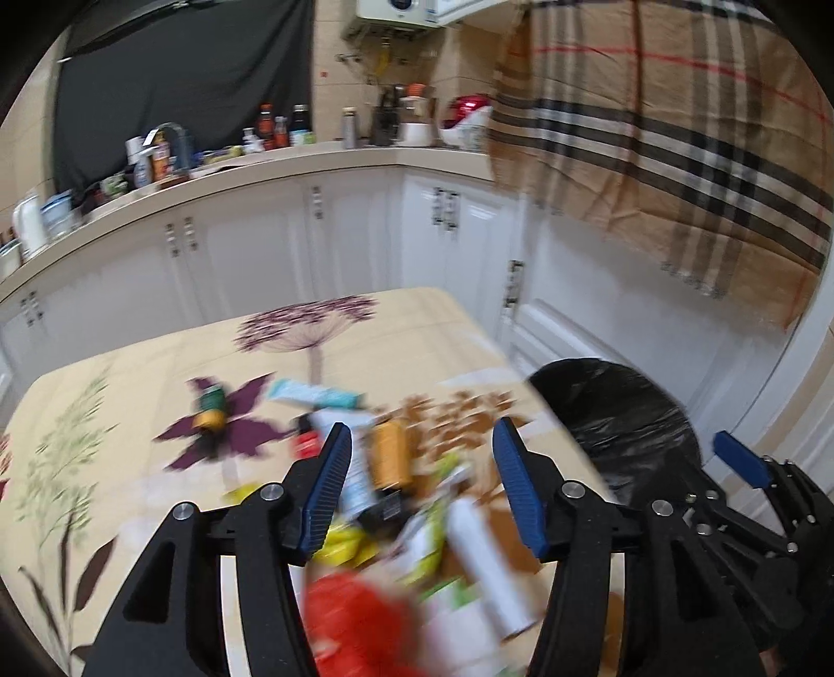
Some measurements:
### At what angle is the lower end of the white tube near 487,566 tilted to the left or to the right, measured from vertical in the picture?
29° to the right

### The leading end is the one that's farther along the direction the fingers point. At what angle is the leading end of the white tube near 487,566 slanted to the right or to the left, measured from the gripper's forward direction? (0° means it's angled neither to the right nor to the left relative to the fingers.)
21° to the left

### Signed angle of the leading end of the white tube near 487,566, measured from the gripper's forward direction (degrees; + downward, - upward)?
-18

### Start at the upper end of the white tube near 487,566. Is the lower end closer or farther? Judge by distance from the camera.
Closer

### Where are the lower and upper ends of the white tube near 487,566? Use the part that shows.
523,630 and 451,500

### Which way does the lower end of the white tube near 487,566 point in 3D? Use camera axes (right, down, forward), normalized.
(0.34, 0.49, -0.80)

